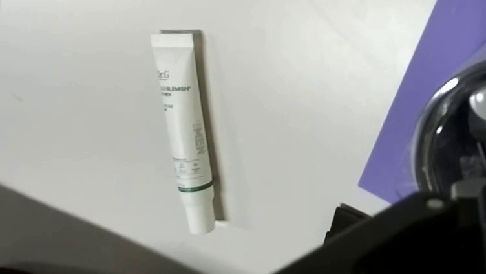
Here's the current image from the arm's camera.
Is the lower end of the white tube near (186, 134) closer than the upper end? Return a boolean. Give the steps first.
Ends: lower (202, 233); upper (170, 32)
Axis, upper to lower (right, down, forward): x=0.12, y=0.96, z=0.26
Result: False

